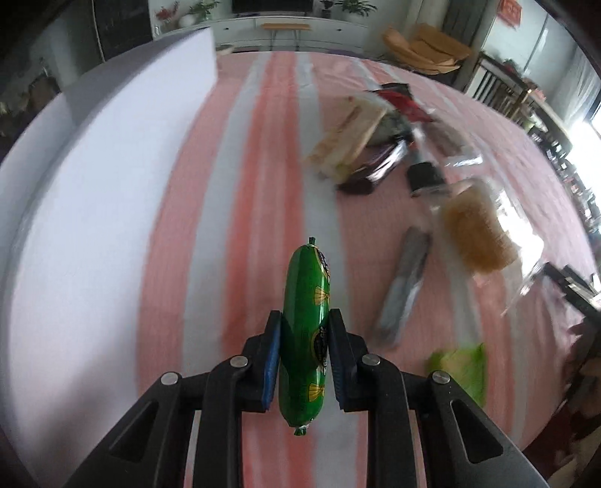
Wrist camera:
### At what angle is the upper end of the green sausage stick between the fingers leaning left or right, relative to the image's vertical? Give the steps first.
Ends: upper (307, 237); lower (299, 435)
Result: 3 deg right

